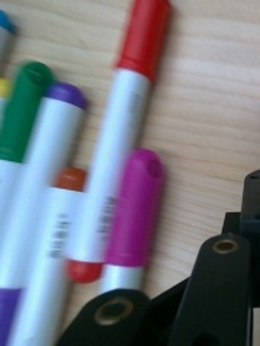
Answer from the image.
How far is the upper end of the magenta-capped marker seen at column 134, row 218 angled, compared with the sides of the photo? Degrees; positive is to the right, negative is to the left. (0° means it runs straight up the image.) 11
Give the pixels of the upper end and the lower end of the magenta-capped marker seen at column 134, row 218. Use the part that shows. column 148, row 150 and column 120, row 292
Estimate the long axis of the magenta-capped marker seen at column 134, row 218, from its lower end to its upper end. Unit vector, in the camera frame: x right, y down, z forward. (0.19, -0.98, 0.07)
